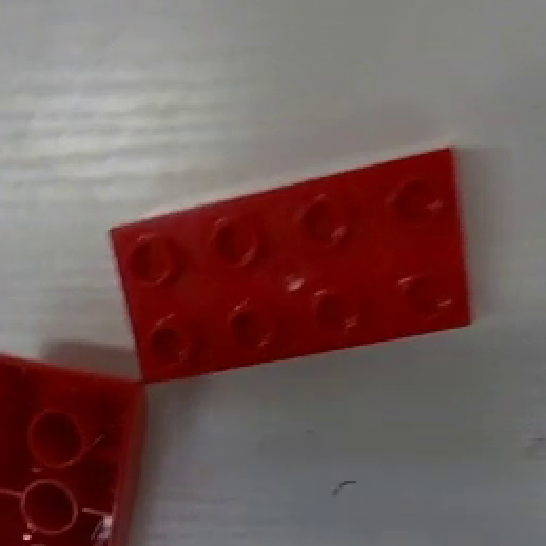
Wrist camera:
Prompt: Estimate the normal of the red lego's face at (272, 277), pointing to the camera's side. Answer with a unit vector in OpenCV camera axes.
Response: (-0.10, 0.07, -0.99)

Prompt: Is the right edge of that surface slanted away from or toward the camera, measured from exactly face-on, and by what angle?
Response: Toward by 6°.

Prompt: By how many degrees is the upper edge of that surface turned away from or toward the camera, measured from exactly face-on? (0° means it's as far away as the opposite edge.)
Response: Toward by 4°.

